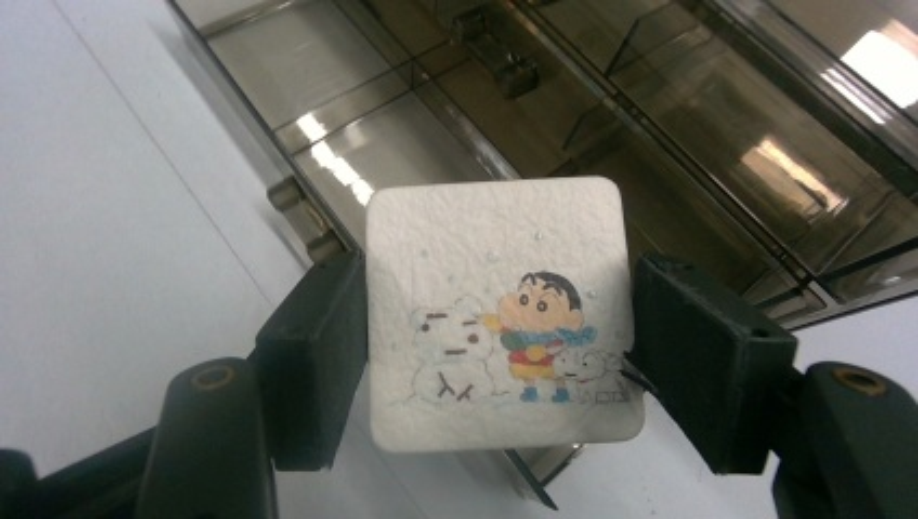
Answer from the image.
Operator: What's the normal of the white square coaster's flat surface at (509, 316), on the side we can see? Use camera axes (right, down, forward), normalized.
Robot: x=-0.01, y=-0.13, z=-0.99
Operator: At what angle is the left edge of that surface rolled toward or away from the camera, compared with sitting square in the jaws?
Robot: 1 deg away.
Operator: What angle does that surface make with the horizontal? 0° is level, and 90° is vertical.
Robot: 16 deg.
